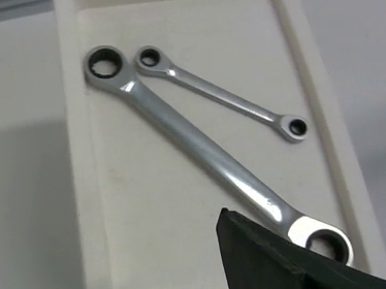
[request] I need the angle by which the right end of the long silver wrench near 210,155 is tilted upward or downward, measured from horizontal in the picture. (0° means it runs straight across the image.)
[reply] downward by 40 deg
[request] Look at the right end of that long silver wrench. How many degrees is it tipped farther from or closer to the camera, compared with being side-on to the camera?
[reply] closer to the camera by 3 deg
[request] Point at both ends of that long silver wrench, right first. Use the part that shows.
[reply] 347,268 and 87,54
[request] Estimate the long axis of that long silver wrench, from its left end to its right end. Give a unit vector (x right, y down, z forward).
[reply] x=0.76, y=0.64, z=-0.09
